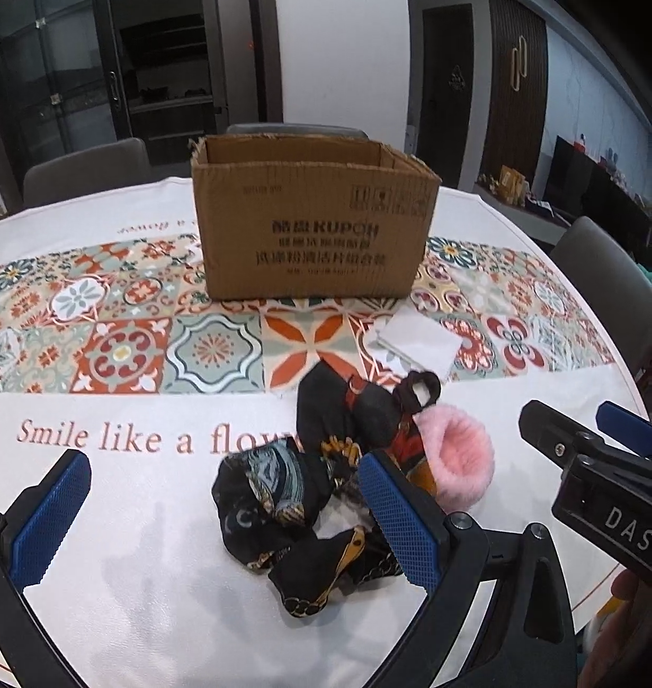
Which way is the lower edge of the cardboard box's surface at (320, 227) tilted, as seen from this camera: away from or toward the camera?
Away

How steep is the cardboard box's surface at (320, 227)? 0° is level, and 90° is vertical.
89 degrees

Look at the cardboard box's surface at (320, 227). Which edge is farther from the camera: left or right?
Right

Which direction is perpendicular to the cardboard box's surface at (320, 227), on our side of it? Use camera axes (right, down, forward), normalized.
[0.17, 0.74, -0.65]

